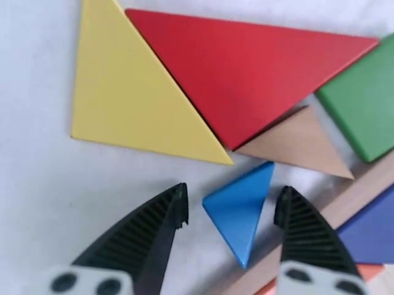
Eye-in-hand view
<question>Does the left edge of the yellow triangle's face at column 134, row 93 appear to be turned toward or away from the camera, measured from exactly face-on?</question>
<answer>away</answer>
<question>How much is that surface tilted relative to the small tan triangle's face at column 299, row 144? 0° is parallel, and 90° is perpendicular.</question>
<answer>1 degree</answer>
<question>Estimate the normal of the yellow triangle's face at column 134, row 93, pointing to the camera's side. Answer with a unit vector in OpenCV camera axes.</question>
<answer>[-0.09, 0.22, -0.97]</answer>
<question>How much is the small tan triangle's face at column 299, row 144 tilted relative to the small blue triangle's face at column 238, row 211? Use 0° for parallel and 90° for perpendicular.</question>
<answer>5 degrees</answer>
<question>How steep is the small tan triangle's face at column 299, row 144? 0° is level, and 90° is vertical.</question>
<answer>1 degree</answer>
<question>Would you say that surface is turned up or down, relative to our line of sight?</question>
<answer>down</answer>
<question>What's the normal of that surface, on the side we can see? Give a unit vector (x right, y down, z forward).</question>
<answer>[-0.10, 0.24, -0.97]</answer>
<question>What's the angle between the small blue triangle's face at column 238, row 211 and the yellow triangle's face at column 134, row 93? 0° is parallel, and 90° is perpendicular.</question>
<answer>3 degrees</answer>
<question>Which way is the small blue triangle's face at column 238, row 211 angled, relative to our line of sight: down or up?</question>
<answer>down</answer>
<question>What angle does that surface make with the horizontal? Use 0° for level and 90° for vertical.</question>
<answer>4 degrees</answer>
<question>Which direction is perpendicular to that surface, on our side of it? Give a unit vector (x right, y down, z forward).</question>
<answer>[-0.09, 0.16, -0.98]</answer>
